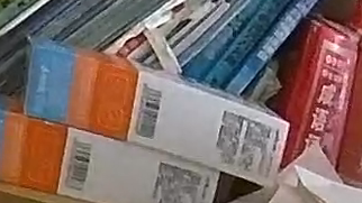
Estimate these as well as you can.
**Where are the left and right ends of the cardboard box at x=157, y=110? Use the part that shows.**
x=27, y=71 and x=283, y=159

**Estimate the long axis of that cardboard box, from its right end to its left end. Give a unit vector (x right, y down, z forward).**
(-0.94, -0.26, -0.23)

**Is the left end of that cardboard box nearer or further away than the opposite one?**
nearer

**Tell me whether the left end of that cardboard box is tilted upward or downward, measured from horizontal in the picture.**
upward

